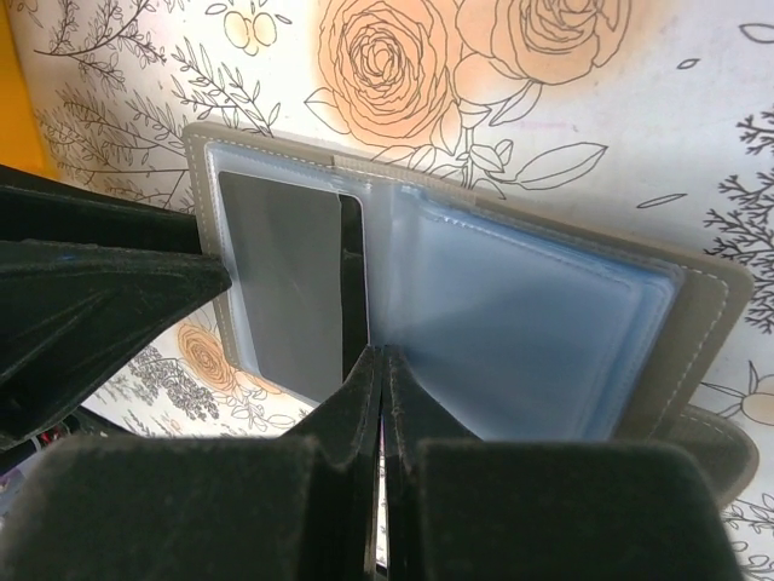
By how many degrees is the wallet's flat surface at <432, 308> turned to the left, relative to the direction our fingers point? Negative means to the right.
33
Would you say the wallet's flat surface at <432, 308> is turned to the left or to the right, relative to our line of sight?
left
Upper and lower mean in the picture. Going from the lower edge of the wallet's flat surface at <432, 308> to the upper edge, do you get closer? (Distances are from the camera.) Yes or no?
yes
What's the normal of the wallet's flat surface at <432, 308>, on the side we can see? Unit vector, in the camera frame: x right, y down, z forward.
(-0.53, 0.40, -0.75)
